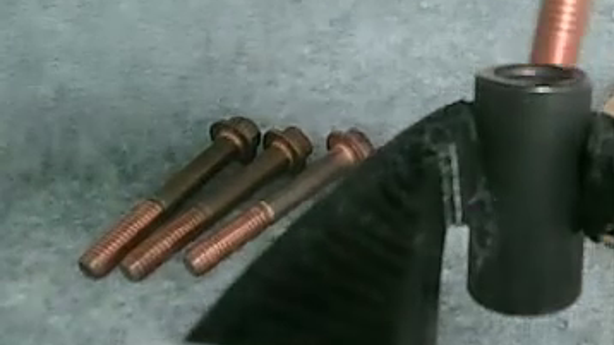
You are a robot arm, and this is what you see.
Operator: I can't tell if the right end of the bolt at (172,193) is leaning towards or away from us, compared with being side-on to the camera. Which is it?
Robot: Away from us.
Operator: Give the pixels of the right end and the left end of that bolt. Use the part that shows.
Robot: (253,123) and (82,271)
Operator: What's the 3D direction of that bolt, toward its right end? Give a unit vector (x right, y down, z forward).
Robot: x=0.56, y=-0.60, z=0.58
